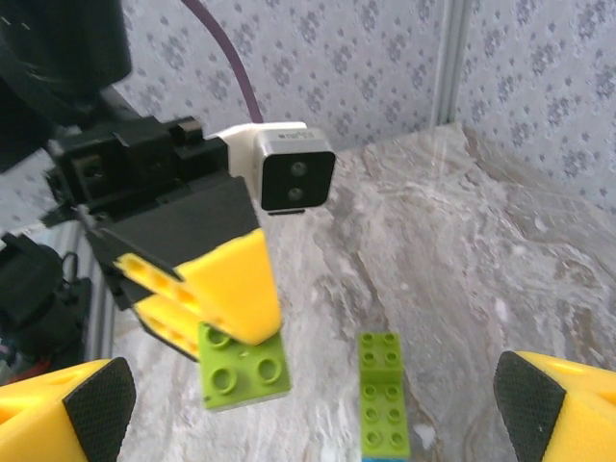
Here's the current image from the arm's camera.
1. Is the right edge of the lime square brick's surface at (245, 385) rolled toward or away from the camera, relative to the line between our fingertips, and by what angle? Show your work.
Normal (right, down, forward): [0.13, -0.34, -0.93]
Line between the fingertips: [1.00, -0.02, -0.01]
Result: Away by 8 degrees
